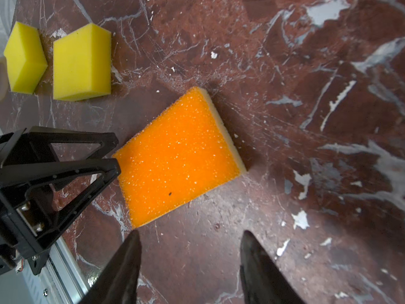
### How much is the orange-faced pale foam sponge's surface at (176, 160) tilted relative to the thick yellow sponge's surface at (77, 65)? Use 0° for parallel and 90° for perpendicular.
3°

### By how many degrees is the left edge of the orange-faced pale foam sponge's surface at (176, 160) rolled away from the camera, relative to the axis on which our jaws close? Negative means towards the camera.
34

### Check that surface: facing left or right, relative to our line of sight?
left

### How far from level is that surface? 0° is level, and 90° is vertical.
1°

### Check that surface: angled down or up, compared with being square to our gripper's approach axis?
up

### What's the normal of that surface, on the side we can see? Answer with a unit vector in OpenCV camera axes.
(-0.50, 0.06, -0.87)

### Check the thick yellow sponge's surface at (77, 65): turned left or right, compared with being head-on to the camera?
left

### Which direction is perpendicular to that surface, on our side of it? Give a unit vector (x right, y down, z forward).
(-0.48, 0.10, -0.87)

